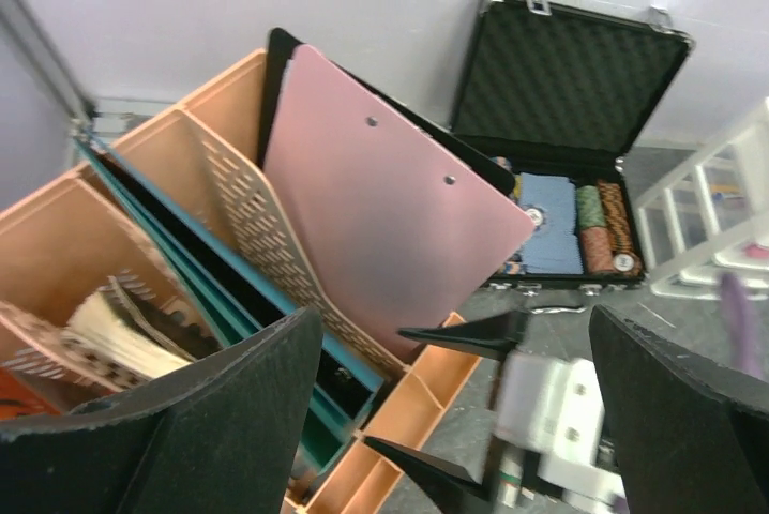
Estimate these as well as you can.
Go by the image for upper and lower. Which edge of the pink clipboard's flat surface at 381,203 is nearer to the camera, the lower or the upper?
Upper
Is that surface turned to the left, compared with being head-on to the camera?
Yes
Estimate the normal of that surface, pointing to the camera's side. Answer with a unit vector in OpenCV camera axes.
[-0.49, 0.60, -0.63]
